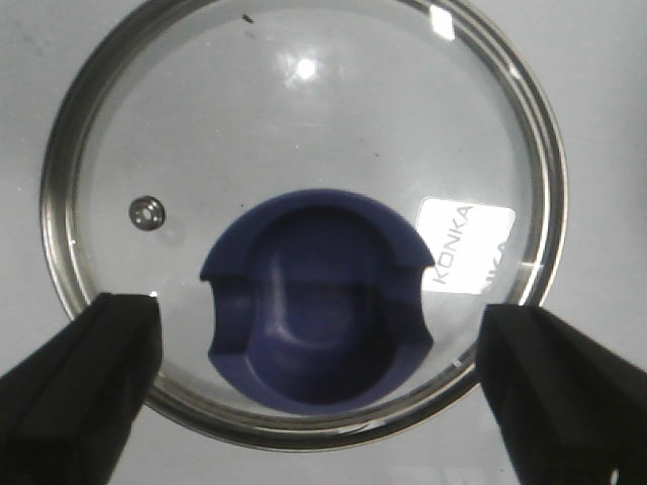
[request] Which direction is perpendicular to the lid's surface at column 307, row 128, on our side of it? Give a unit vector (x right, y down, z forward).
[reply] x=0.08, y=0.34, z=-0.94
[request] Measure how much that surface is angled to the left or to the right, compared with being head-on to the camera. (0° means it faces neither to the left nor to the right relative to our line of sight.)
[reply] to the right by 3°
